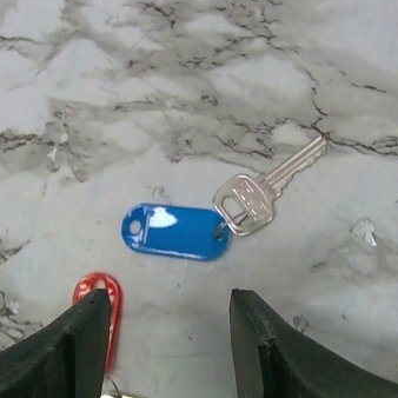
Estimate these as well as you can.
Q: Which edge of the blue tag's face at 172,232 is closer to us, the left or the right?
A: Right
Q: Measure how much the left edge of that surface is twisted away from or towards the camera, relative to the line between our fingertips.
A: 19° away
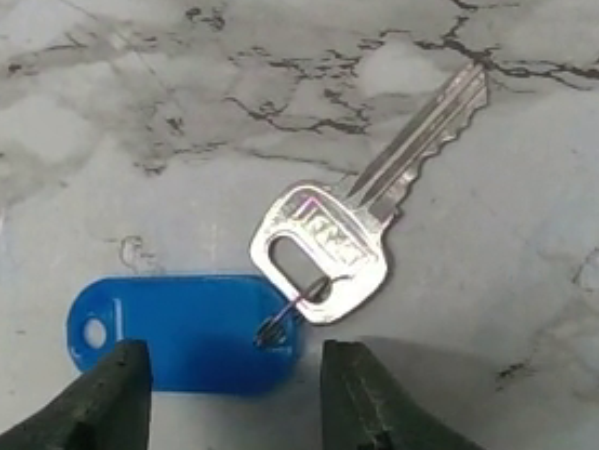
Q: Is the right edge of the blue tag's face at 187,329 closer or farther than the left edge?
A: Closer
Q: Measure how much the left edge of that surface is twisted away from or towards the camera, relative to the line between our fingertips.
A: 23° away
